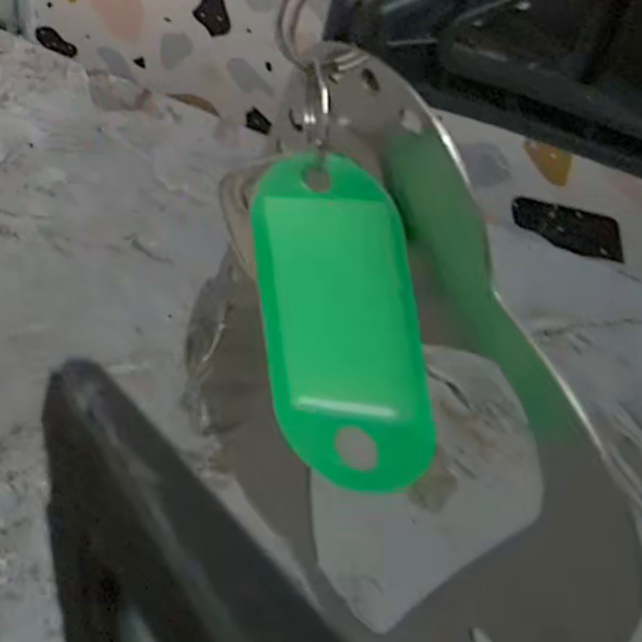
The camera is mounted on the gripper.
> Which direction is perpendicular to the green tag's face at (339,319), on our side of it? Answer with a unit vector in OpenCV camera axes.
(0.19, -0.18, -0.97)
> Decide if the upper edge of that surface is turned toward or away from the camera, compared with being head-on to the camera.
away
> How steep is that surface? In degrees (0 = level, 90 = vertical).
39 deg
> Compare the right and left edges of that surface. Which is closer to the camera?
left
